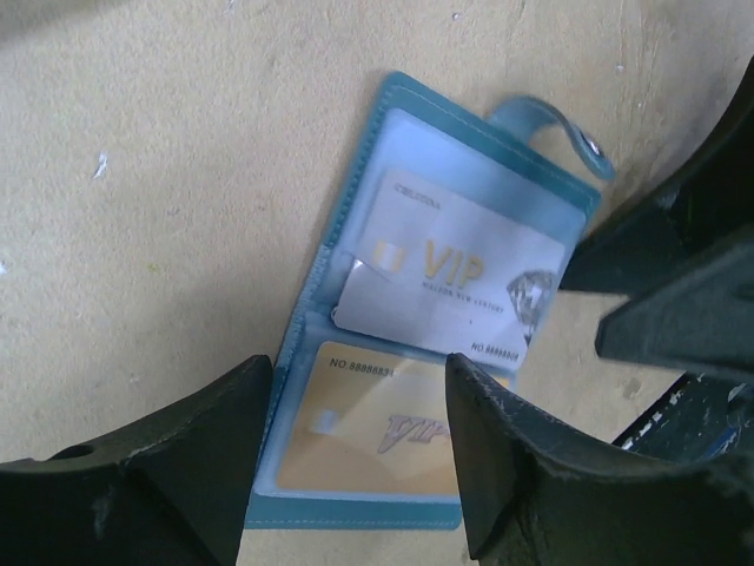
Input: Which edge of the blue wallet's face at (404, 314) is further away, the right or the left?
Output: The right edge.
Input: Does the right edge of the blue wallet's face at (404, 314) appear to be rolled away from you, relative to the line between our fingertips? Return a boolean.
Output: True
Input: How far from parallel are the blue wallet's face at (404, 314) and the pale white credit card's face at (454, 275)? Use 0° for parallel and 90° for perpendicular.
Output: 1°.
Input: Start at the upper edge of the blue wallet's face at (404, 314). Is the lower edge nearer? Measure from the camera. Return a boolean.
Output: False
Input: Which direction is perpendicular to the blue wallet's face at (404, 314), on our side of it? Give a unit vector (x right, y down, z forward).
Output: [0.36, 0.19, -0.91]
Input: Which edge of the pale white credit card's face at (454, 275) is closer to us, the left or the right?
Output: The left edge.
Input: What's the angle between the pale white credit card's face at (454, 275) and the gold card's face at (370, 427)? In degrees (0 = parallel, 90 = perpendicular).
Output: 2°.
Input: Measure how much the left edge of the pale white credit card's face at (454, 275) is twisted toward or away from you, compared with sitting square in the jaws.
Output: 22° toward me.
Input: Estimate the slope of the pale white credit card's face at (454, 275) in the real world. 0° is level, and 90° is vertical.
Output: 3°.
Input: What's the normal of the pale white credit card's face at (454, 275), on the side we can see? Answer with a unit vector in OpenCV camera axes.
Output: [0.37, 0.21, -0.90]
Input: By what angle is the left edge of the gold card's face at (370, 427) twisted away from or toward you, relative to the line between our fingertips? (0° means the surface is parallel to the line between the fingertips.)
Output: 22° toward me.
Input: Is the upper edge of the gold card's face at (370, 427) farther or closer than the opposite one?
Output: Closer.
